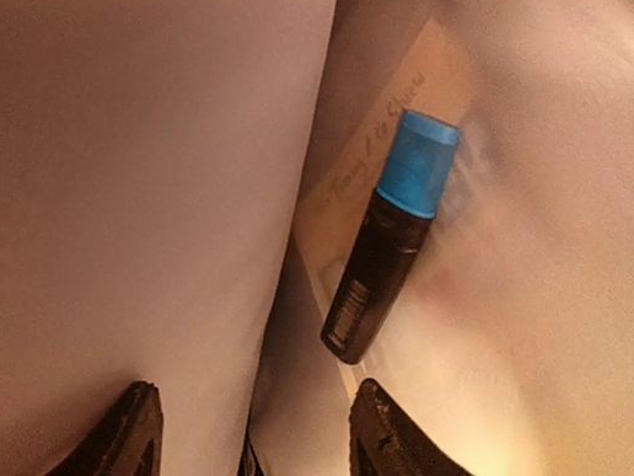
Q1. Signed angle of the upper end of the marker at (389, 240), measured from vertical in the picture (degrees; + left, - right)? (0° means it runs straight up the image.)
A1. -22

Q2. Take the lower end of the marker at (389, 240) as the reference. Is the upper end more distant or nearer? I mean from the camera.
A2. nearer

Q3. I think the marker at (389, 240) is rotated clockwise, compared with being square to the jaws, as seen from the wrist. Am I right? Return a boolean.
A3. true

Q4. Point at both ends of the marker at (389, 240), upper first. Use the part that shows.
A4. (433, 117) and (337, 359)

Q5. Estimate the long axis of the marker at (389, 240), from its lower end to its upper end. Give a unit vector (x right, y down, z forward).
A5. [0.30, -0.88, -0.36]

